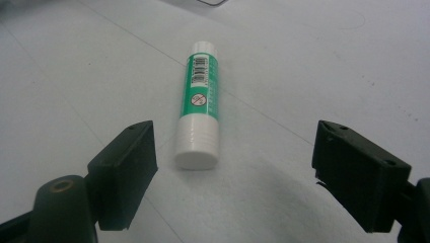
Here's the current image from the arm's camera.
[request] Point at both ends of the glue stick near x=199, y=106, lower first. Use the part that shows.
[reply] x=195, y=169 and x=203, y=41
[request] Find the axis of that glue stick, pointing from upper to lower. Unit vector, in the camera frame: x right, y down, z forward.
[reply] (-0.01, 0.84, -0.54)
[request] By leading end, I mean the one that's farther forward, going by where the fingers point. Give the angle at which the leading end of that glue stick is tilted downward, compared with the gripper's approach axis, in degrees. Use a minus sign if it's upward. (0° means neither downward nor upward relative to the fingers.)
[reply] -39
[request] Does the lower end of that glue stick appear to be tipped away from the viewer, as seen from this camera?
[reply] No
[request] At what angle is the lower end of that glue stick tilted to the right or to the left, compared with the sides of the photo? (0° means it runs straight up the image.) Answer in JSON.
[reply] {"direction": "left", "degrees": 3}
